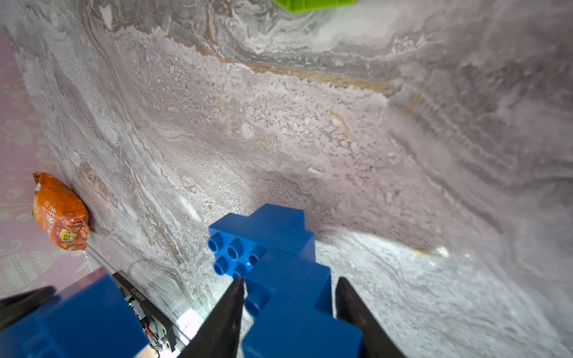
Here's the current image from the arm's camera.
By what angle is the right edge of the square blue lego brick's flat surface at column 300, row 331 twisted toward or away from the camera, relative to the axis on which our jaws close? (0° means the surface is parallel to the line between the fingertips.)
3 deg toward
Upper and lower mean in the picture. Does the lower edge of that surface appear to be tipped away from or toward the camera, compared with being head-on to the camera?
Toward
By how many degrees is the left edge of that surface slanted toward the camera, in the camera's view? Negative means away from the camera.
0
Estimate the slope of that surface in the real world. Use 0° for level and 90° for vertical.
89 deg
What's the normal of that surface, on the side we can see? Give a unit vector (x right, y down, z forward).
(-0.04, -0.93, -0.36)
